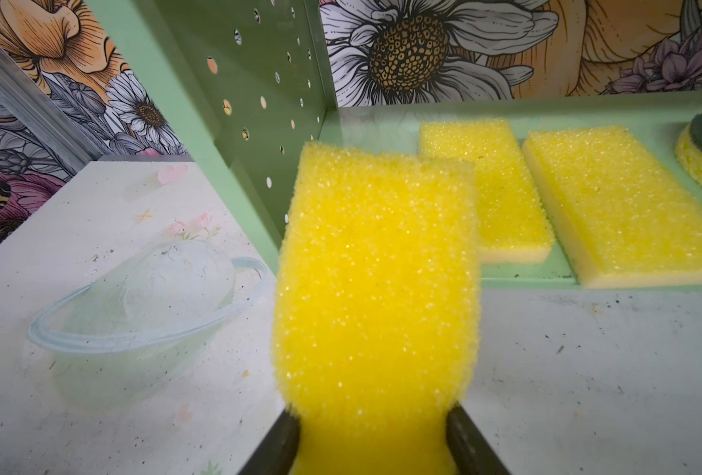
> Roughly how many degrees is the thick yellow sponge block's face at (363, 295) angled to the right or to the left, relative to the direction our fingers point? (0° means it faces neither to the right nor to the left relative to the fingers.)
to the left by 1°
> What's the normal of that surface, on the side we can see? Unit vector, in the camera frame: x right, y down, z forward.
[-0.08, -0.33, -0.94]
